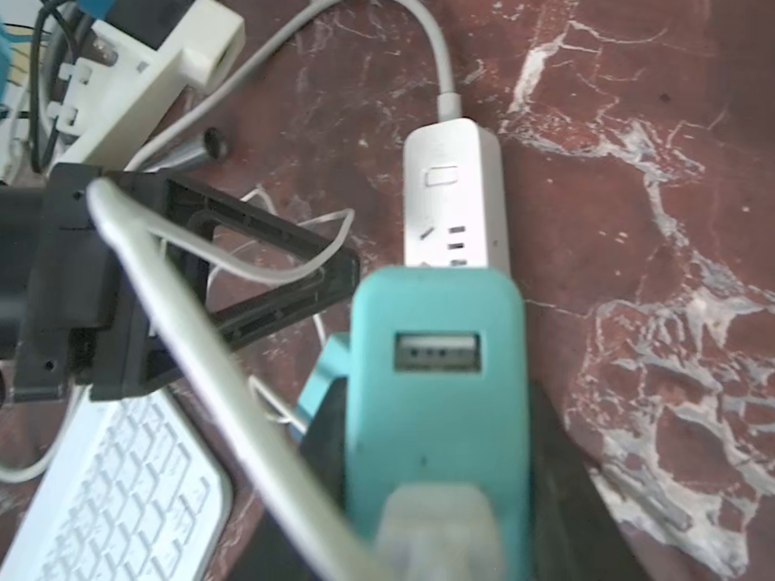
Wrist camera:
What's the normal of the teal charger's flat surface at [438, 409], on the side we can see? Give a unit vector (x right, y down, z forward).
(-0.07, 0.02, -1.00)
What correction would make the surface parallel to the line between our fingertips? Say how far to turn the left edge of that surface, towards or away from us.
0 degrees.
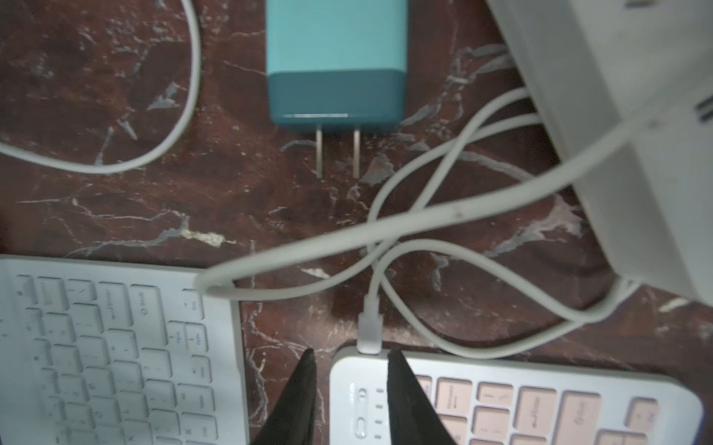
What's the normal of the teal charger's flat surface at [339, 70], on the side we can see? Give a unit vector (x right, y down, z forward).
(-0.08, 0.21, -0.98)
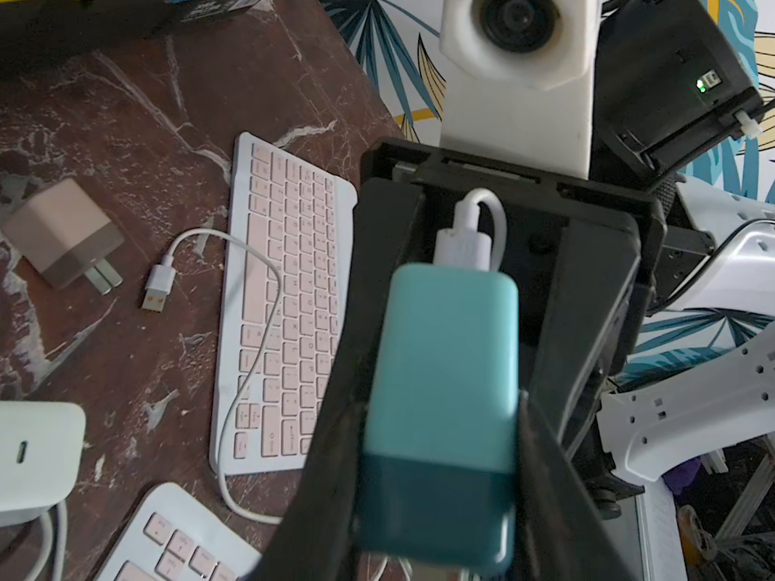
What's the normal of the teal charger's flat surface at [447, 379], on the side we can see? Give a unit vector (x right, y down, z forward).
(-0.16, -0.29, -0.94)
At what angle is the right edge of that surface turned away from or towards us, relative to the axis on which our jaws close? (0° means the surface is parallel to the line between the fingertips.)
Towards us by 4 degrees.
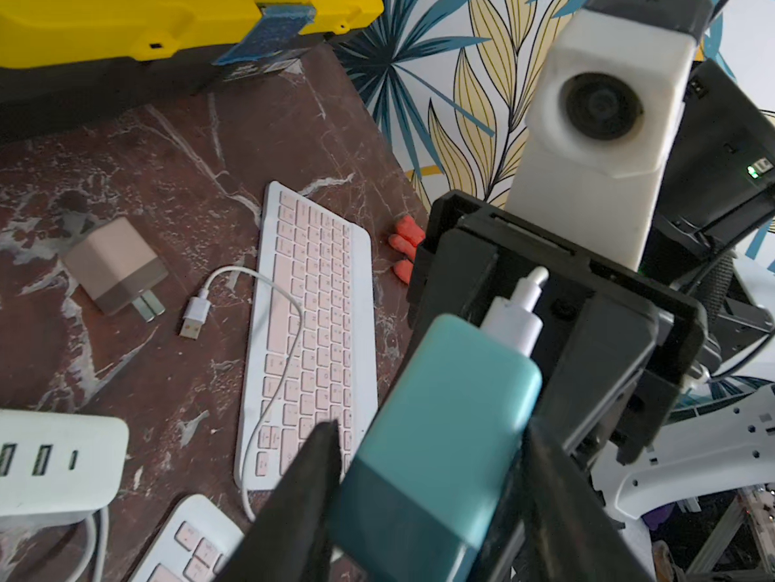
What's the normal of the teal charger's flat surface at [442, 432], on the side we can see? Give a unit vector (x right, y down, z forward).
(-0.01, -0.44, -0.90)
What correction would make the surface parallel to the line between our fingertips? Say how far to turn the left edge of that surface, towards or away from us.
Turn it away from us by 4 degrees.
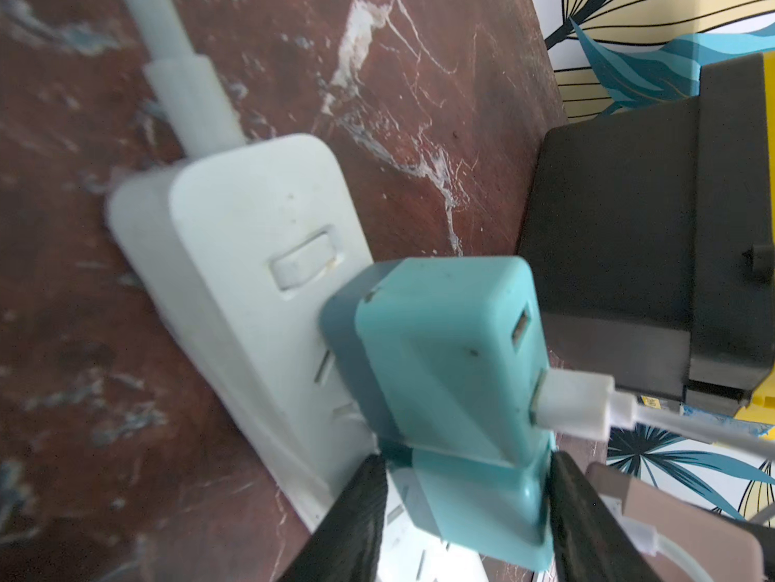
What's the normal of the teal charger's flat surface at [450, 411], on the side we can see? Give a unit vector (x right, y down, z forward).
(-0.54, 0.50, -0.68)
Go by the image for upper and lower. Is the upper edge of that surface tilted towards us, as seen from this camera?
Yep.
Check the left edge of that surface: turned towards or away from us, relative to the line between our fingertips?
Away from us.
